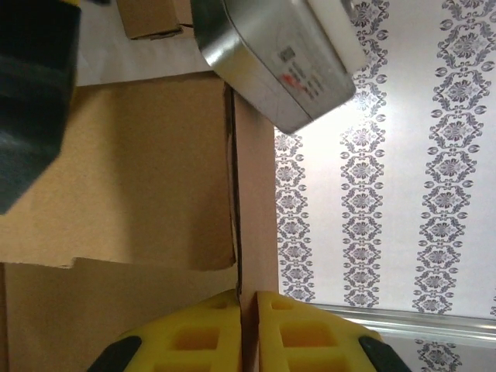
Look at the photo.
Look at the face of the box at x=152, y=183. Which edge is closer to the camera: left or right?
the right edge
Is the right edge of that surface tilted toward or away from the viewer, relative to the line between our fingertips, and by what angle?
toward the viewer by 15 degrees
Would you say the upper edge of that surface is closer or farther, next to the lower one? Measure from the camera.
closer
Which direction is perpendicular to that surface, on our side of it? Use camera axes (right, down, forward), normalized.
x=-0.25, y=0.16, z=-0.95
